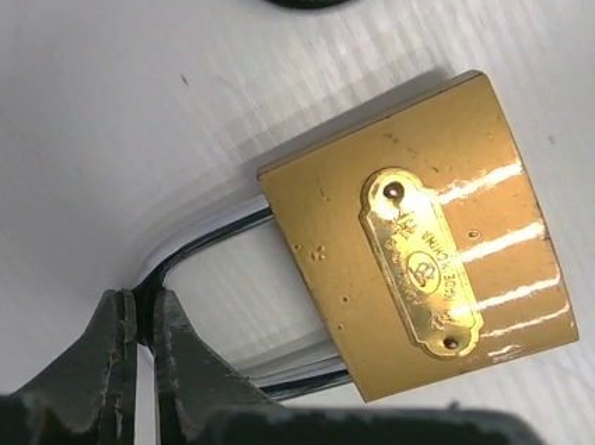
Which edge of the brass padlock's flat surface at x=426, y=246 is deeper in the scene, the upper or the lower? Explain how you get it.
Normal (right, down, forward): [0.10, 0.29, -0.95]
Result: lower

